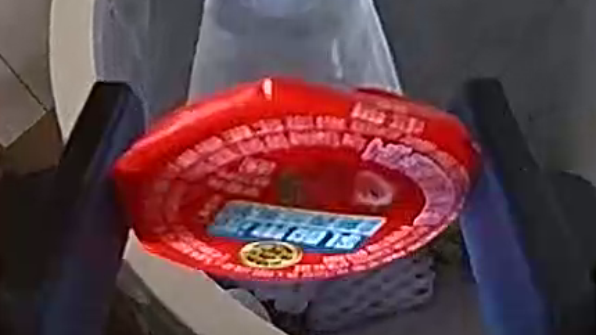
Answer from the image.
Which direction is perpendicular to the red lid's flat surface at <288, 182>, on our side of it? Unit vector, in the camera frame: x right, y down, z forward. x=0.02, y=0.76, z=-0.65
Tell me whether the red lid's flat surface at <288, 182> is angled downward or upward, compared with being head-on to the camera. Down.
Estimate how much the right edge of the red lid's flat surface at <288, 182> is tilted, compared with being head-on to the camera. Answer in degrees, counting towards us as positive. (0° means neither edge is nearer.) -1
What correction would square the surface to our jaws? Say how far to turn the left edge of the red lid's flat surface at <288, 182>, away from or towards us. Turn it 1 degree away from us.
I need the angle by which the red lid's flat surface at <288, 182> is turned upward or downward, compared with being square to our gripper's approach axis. 15 degrees down.
